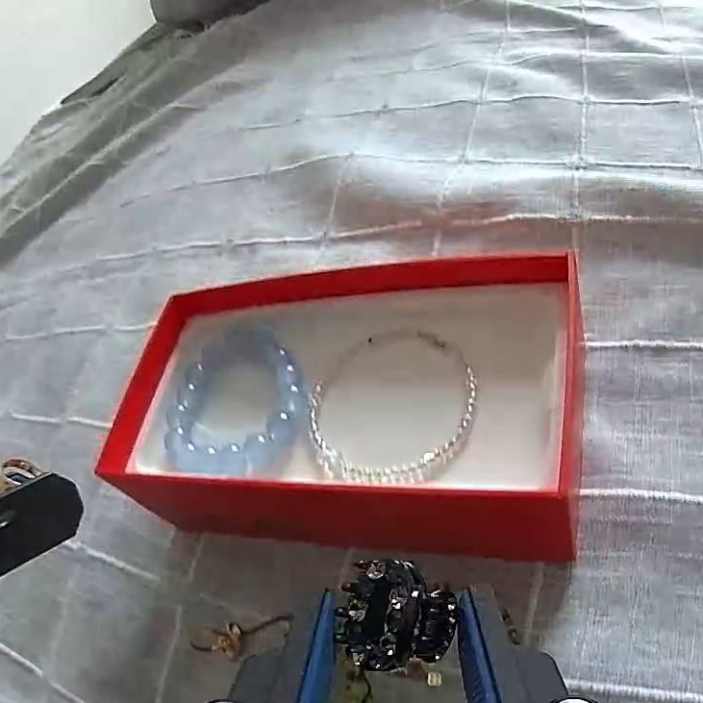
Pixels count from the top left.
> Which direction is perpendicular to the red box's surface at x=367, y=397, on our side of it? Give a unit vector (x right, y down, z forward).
(-0.37, -0.52, -0.77)
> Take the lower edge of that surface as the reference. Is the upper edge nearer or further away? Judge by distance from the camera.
further away
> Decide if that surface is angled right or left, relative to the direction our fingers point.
left
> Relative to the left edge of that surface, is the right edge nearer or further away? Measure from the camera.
nearer
